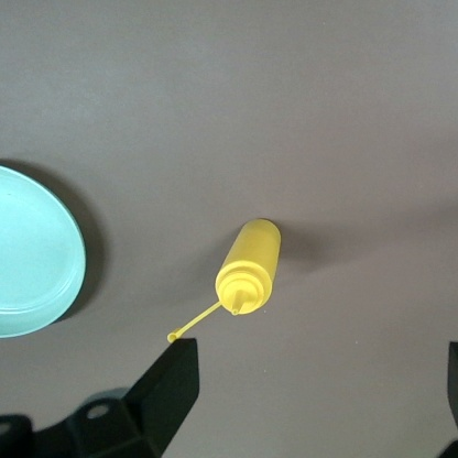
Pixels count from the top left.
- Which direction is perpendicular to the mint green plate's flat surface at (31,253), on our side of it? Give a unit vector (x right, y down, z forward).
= x=-0.22, y=0.29, z=-0.93
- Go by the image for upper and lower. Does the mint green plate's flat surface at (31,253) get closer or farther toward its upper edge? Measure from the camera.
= Closer
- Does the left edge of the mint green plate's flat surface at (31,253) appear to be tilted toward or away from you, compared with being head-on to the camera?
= Away
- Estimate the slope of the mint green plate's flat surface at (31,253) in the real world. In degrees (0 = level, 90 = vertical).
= 2°
